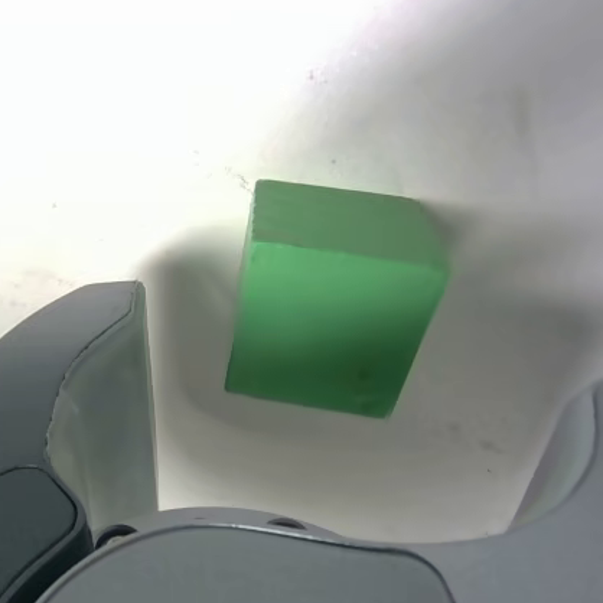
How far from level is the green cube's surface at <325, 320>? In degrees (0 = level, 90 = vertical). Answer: 2 degrees
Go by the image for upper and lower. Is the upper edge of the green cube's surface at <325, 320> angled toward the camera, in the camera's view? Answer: Yes
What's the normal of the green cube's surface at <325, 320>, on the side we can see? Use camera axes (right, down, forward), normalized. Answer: (0.05, 0.47, -0.88)
